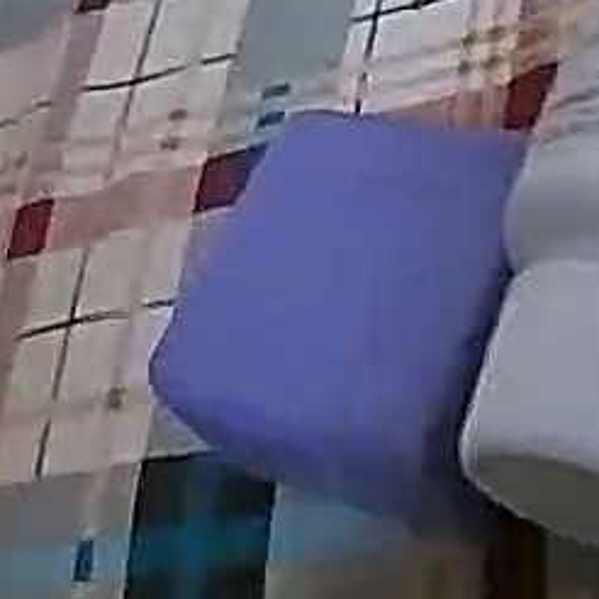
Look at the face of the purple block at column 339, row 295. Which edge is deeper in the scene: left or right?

the left edge

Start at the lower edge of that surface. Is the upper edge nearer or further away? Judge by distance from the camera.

further away

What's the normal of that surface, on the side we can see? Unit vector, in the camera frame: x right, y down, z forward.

x=-0.53, y=-0.52, z=-0.67

